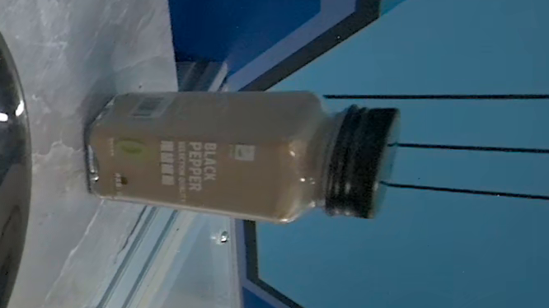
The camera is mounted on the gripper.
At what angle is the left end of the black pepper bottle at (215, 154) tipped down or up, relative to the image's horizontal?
up by 5 degrees
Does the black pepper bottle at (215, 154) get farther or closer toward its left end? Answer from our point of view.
farther
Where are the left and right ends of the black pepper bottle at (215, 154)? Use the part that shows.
(84, 142) and (384, 169)
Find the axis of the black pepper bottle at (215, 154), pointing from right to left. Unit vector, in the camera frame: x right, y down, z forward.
[-0.98, -0.15, 0.13]
